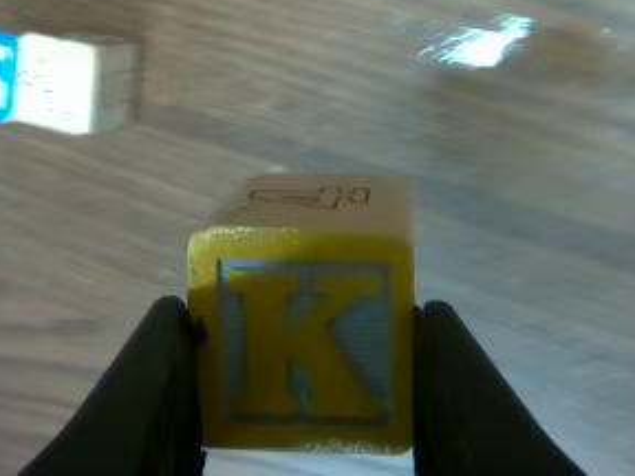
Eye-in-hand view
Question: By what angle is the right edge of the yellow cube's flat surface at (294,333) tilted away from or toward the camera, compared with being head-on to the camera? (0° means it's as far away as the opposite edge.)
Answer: 6° toward

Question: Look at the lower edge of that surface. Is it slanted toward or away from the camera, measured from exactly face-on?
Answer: Away

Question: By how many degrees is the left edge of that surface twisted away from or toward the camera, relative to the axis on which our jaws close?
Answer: 3° away

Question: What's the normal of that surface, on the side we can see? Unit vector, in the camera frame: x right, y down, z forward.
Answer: x=-0.07, y=0.23, z=-0.97

